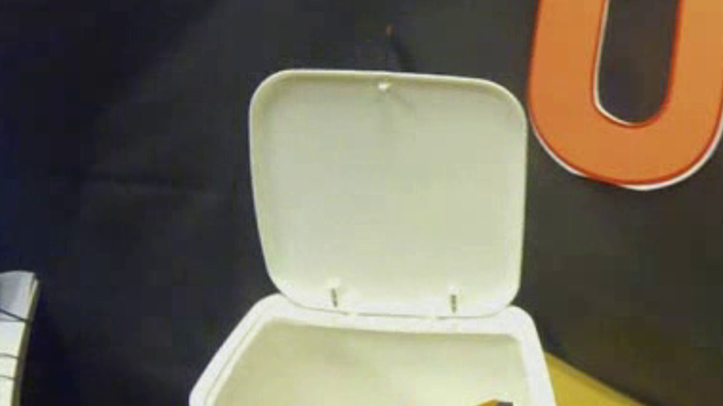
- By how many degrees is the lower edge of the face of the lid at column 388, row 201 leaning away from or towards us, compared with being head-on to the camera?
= 23 degrees away from us
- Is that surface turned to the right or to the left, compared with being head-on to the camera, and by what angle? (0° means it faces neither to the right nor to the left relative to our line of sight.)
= 7 degrees to the left
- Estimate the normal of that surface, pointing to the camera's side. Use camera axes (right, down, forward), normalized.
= x=-0.15, y=0.39, z=-0.91
